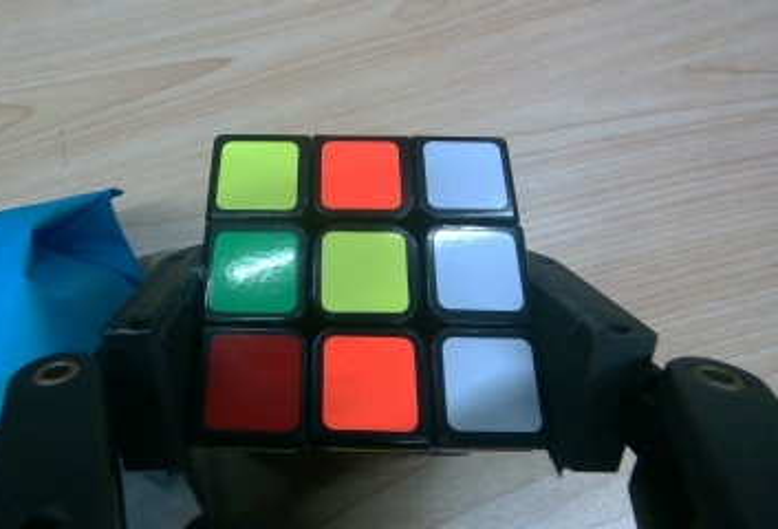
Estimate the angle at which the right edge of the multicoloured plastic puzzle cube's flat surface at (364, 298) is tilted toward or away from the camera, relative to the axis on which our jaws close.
toward the camera by 1 degree
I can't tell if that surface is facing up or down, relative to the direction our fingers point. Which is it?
up
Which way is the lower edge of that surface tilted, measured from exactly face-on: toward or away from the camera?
toward the camera
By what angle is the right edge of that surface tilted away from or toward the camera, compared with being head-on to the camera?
away from the camera by 5 degrees
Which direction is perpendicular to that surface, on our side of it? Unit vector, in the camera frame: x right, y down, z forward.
x=0.13, y=-0.36, z=-0.92
